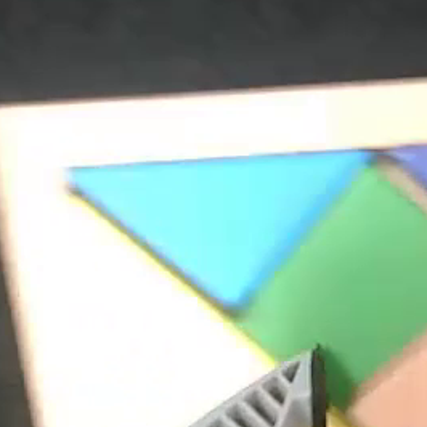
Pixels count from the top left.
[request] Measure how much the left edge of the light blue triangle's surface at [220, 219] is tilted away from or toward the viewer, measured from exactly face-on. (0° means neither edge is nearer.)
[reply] away by 9°
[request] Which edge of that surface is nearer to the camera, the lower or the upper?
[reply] upper
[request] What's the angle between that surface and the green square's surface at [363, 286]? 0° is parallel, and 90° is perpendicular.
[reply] 1°
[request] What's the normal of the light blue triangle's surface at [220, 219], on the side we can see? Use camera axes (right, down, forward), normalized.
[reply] [-0.16, 0.17, -0.97]
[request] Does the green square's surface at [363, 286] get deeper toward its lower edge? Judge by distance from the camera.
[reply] yes
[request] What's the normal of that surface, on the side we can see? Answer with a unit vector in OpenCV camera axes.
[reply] [-0.18, 0.17, -0.97]
